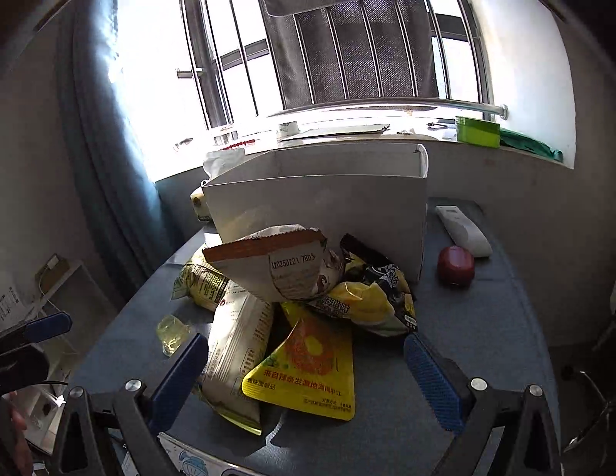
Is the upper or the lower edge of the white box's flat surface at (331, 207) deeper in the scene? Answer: The lower edge.
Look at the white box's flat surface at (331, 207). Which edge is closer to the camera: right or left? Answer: The right edge.
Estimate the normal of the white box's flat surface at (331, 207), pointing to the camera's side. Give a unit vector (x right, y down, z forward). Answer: x=-0.41, y=0.52, z=-0.75
